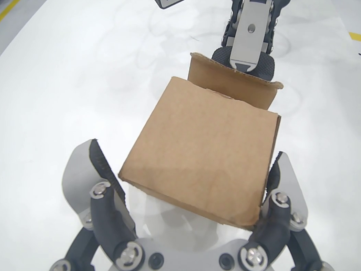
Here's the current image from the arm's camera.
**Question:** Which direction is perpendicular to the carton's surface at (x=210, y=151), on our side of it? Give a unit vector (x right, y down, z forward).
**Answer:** x=0.11, y=-0.42, z=-0.90

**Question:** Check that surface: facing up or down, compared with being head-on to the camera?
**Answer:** up

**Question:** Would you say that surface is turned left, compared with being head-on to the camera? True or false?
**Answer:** false

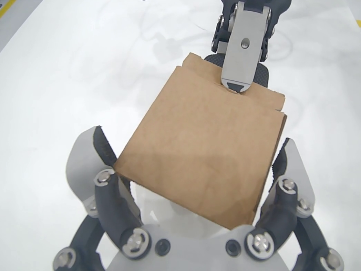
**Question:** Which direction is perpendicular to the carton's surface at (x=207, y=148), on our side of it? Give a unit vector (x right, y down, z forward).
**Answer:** x=-0.06, y=-0.30, z=-0.95

